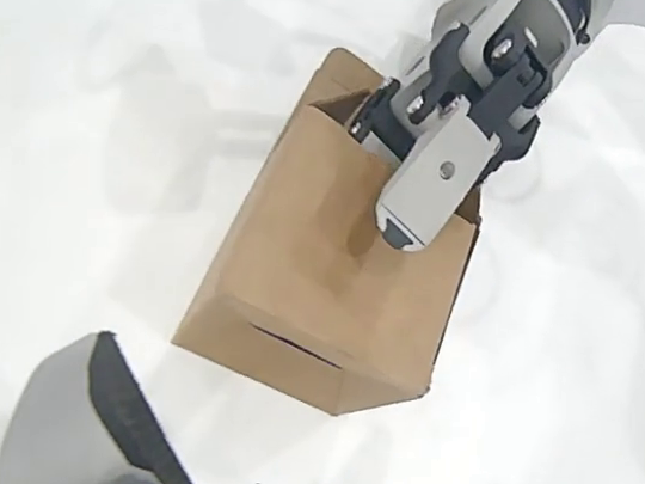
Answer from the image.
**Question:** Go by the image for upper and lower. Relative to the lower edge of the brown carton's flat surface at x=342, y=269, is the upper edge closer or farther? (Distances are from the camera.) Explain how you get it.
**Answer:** Normal (right, down, forward): [0.37, -0.27, -0.89]
Result: Farther

